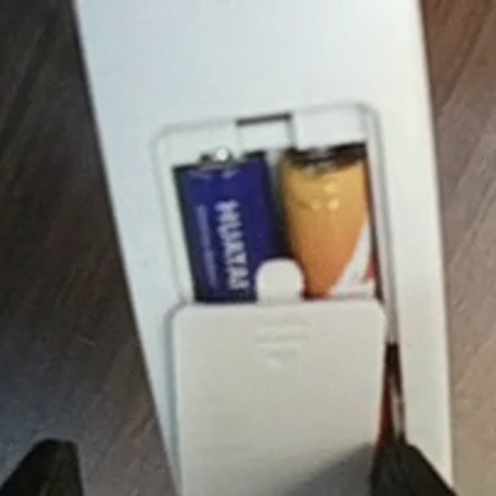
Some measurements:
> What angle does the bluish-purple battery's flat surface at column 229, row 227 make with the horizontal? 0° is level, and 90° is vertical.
19°
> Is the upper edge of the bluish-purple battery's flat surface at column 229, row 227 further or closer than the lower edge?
closer
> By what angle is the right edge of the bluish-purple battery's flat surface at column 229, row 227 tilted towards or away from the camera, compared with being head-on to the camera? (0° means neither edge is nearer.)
3° towards
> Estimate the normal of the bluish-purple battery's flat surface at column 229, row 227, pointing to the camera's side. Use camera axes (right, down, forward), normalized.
x=-0.03, y=0.39, z=-0.92
